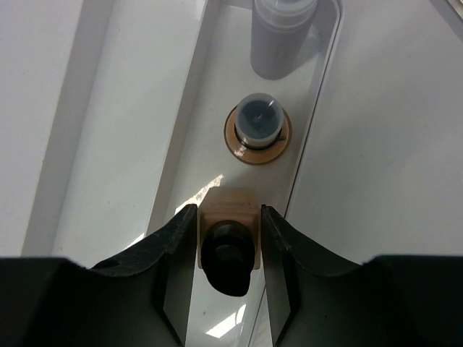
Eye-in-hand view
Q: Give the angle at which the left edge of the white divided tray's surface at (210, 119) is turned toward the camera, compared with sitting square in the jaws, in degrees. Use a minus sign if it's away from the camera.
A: -3
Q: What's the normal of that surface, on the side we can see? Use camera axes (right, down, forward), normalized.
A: (-0.07, 0.01, -1.00)
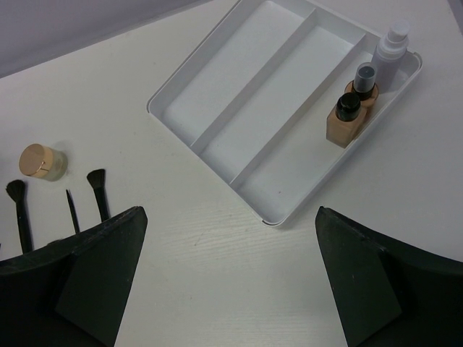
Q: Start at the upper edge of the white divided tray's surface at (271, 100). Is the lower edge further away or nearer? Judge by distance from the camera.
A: Nearer.
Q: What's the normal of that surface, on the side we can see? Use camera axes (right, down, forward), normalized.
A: (-0.29, -0.23, -0.93)
